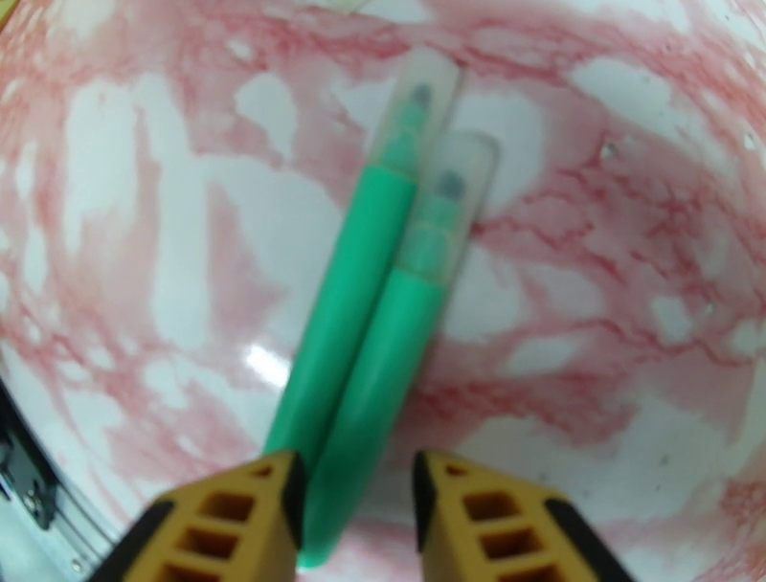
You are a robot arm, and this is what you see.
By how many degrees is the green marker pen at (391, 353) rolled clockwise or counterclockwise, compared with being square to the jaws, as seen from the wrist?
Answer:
23° clockwise
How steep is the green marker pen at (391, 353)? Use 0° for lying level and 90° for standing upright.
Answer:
5°
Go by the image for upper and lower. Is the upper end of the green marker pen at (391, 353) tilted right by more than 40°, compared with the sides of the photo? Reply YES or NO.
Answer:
NO
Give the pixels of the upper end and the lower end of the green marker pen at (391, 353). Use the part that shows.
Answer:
(469, 130) and (302, 565)
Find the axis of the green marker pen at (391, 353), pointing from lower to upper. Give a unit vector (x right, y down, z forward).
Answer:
x=0.34, y=-0.94, z=0.00
